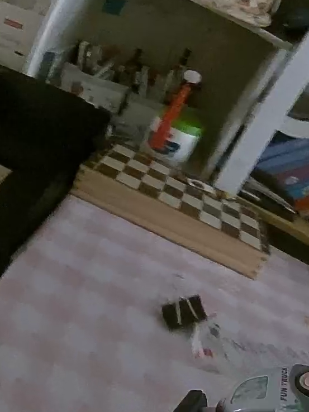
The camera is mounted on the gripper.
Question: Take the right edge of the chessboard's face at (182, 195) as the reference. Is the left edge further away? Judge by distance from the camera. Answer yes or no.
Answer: No.

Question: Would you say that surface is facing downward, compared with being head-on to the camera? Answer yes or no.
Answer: No.

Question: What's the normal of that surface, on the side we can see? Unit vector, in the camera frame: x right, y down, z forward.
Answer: [0.40, -0.80, -0.44]

